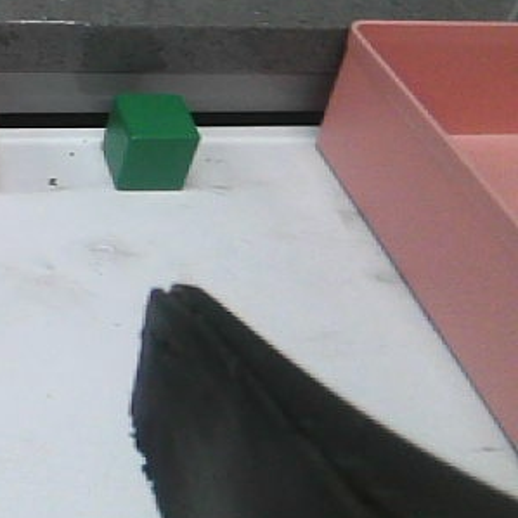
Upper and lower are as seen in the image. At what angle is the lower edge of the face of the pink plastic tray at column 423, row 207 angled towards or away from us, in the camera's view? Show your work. Normal (right, down, forward): x=-0.90, y=0.08, z=-0.42
Result: 7° away
